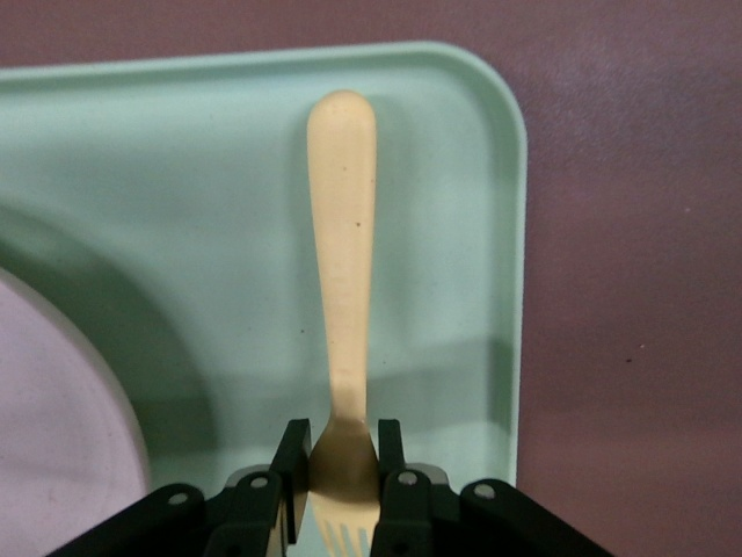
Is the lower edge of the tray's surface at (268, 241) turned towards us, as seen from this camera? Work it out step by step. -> Normal (right, down, forward): (0.01, 0.28, -0.96)
Result: No
